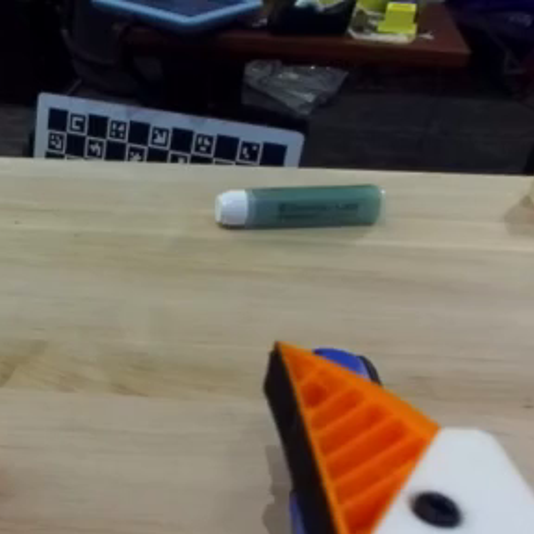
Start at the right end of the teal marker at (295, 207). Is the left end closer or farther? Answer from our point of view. closer
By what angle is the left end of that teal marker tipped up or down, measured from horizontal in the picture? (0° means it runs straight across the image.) down by 2 deg
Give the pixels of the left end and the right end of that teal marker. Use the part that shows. (215, 210) and (380, 204)
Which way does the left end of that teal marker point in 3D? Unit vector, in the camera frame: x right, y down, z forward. [-0.94, 0.03, -0.33]
